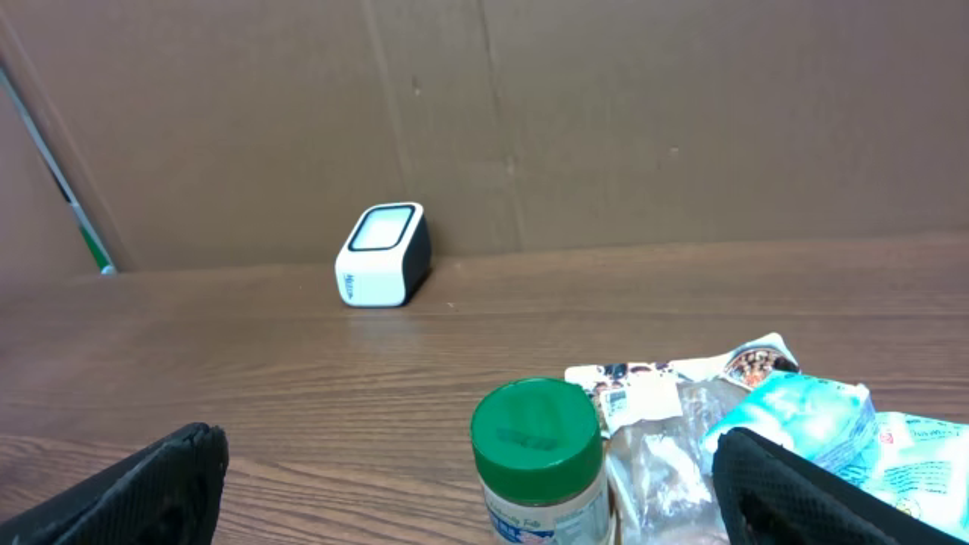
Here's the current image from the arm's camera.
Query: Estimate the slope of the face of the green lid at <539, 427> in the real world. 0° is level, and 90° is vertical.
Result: 3 degrees
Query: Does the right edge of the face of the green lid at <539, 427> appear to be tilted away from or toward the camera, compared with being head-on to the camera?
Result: Toward
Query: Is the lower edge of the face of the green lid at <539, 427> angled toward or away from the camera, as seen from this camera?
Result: Toward
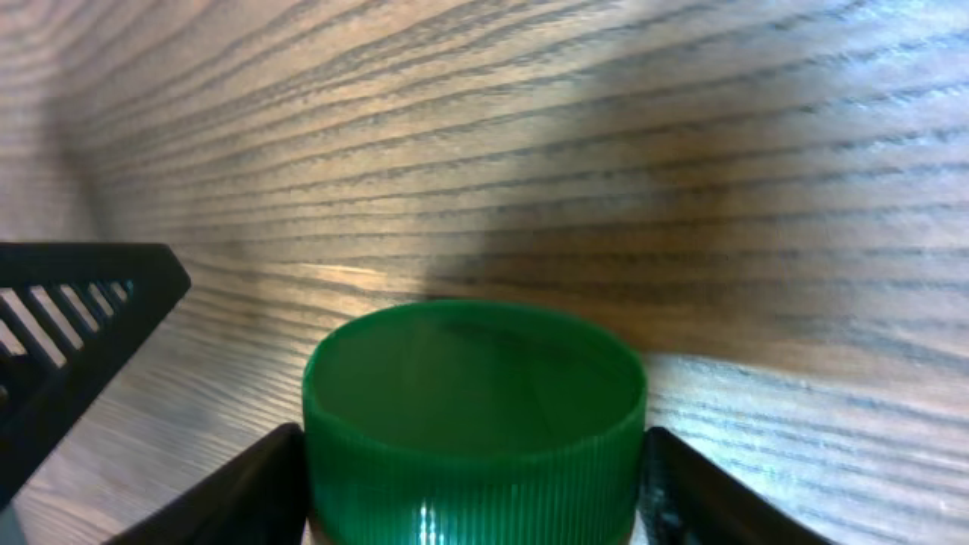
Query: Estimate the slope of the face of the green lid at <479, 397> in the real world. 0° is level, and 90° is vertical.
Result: 86 degrees
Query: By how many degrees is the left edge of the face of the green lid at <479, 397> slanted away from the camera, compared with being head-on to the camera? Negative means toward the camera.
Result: -3
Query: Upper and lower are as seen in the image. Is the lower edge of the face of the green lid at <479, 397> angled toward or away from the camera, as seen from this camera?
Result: Toward
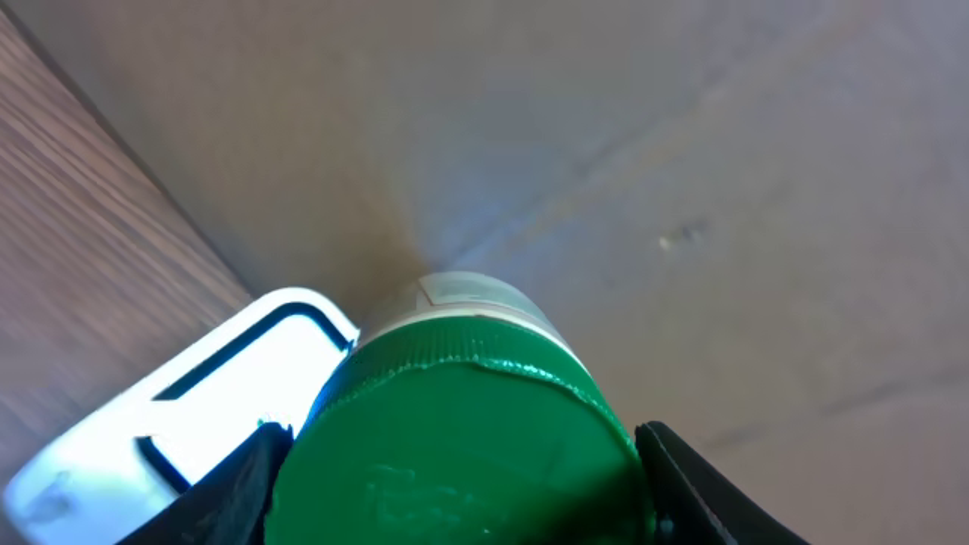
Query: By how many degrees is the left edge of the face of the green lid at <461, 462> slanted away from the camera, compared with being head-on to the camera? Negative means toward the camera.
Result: -5
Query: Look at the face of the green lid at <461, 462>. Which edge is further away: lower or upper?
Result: Lower
